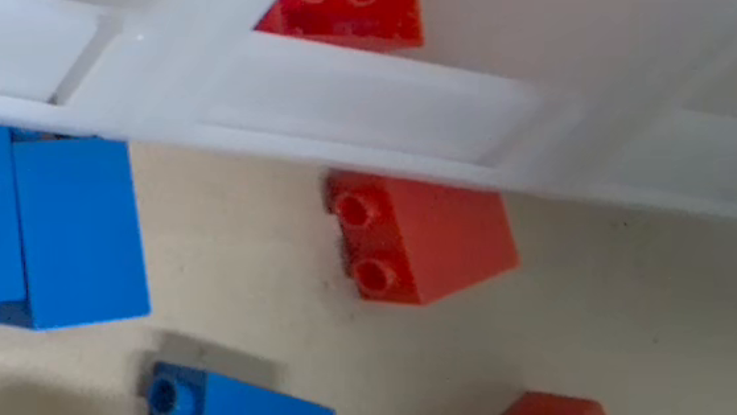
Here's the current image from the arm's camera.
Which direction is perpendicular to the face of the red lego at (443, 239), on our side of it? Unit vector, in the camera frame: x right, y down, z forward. [0.79, -0.06, -0.61]
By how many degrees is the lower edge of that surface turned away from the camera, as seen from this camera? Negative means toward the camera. -5
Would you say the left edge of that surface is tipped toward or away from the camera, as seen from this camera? Toward.
